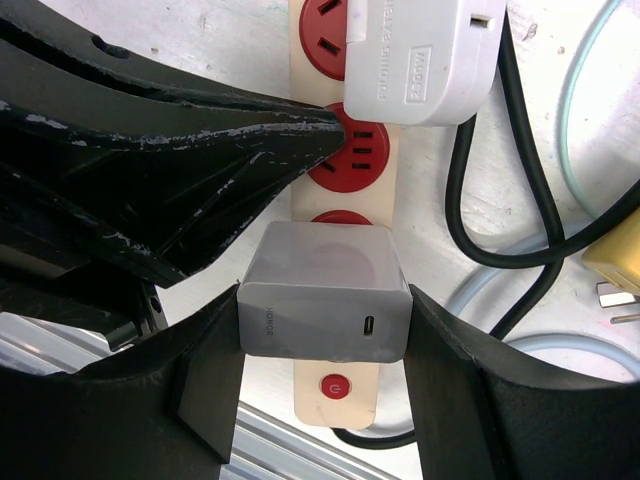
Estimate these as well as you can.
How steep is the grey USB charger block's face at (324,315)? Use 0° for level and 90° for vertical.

8 deg.

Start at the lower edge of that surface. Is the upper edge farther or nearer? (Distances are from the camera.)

Nearer.

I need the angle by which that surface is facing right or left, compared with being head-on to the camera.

2 deg left.

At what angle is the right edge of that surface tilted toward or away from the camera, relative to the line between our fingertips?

2 deg toward the camera.

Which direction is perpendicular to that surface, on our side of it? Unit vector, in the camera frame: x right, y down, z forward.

[-0.05, 0.35, -0.93]

